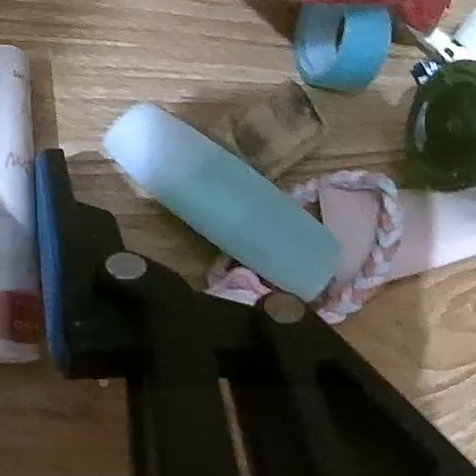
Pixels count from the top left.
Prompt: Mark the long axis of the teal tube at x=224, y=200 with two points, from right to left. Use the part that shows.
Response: x=329, y=281 and x=117, y=117

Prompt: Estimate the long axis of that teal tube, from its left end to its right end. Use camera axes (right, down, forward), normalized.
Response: x=0.78, y=0.62, z=0.02

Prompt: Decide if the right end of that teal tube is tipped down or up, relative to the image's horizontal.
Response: Down

